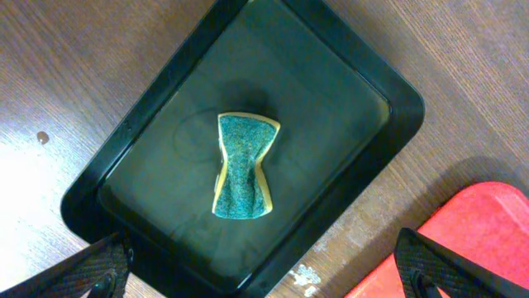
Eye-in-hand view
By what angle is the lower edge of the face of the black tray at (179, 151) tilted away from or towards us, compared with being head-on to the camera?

10° away

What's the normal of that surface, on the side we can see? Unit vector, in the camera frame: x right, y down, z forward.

[0.05, 0.16, -0.99]

